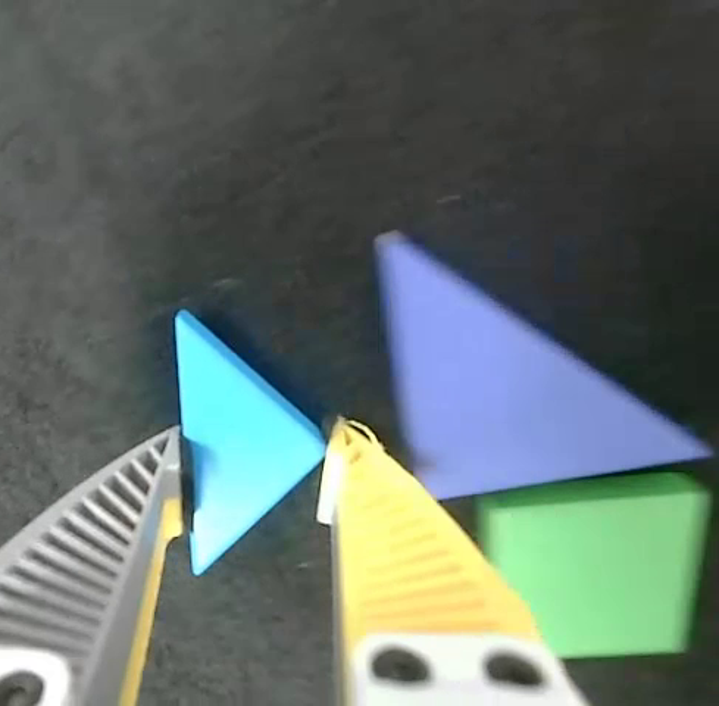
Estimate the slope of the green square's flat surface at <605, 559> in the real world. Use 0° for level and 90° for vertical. 1 degree
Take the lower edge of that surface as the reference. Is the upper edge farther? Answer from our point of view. no
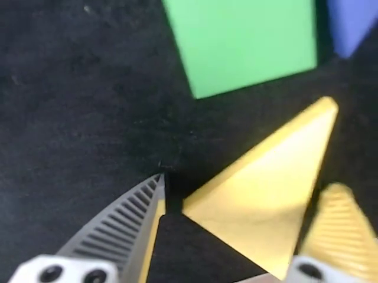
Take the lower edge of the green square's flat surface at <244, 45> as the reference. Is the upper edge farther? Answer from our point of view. no
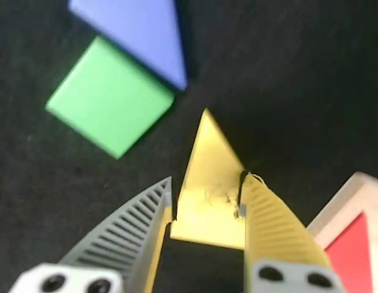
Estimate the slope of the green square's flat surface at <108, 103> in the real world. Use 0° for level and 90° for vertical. 1 degree
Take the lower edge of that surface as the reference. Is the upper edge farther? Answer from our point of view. no
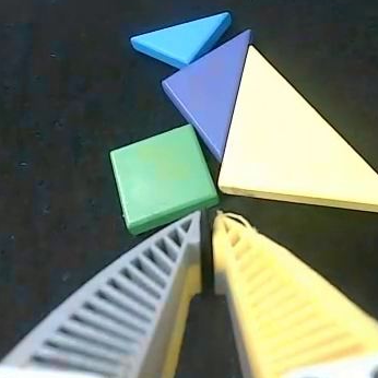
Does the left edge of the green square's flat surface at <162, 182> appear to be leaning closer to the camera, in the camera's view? no
